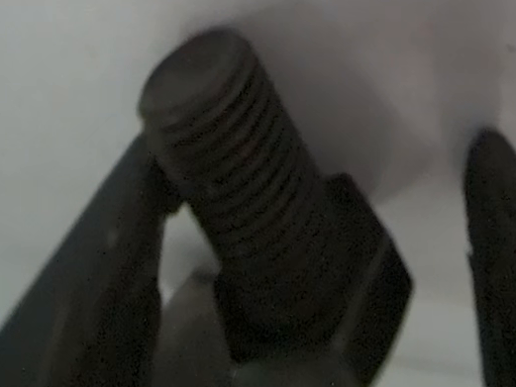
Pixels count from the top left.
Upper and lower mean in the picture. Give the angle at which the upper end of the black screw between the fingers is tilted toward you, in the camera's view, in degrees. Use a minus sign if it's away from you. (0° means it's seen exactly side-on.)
23
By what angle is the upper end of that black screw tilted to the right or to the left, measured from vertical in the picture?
To the left by 28°.
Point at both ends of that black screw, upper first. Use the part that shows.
<175, 49> and <321, 329>
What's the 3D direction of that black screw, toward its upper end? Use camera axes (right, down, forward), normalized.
x=-0.50, y=-0.77, z=-0.40
